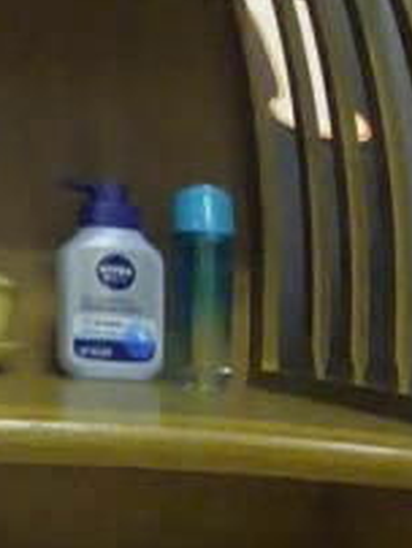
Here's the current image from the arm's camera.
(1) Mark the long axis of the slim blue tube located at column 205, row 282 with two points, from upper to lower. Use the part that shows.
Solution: column 201, row 183 and column 203, row 382
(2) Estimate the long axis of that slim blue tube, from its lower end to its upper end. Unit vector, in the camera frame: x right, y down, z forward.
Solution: x=0.04, y=-1.00, z=0.05
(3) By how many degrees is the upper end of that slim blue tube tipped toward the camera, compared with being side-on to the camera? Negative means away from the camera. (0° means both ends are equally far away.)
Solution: -2
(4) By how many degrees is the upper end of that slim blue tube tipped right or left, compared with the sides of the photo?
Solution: 0 deg
